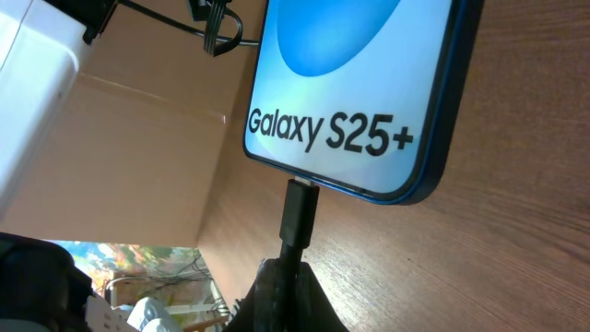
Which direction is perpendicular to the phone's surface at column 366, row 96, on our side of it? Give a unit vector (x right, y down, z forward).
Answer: [-0.77, -0.13, -0.63]
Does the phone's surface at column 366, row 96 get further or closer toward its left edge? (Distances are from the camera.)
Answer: further
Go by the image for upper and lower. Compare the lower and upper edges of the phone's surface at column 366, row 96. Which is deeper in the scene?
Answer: upper
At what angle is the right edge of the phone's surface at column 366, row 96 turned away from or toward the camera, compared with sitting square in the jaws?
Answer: toward by 50 deg
